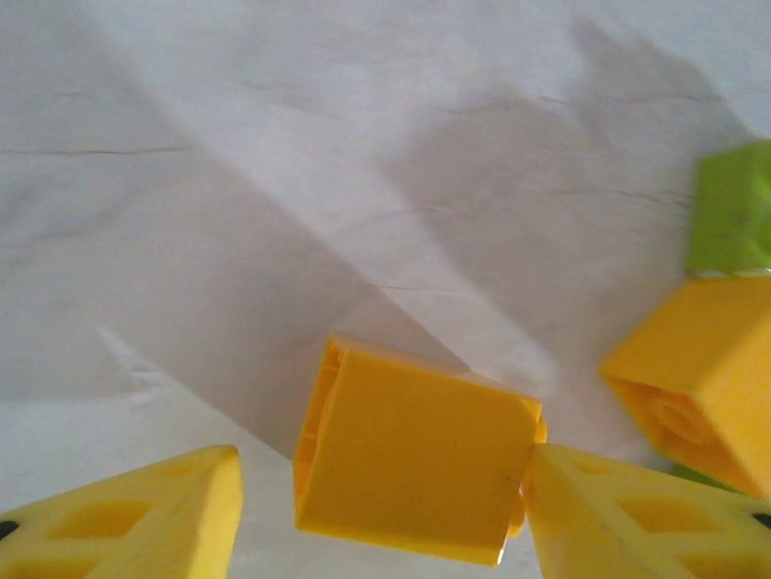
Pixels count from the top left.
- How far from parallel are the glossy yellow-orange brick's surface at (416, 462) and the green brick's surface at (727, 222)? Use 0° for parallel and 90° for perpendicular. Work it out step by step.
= Normal (right, down, forward): x=0.16, y=-0.07, z=-0.99
Other normal: x=-0.97, y=-0.12, z=-0.22
Result: 86 deg
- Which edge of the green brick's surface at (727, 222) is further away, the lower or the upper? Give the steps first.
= Normal (right, down, forward): x=-0.97, y=-0.12, z=-0.22
Result: upper
